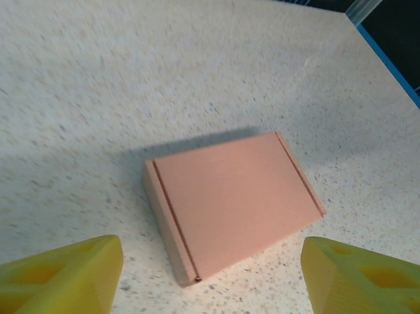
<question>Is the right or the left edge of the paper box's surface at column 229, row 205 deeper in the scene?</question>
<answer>The right edge</answer>
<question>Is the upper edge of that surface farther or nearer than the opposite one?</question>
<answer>Farther</answer>
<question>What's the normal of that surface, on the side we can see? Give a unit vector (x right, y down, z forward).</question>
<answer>x=0.36, y=-0.45, z=-0.82</answer>
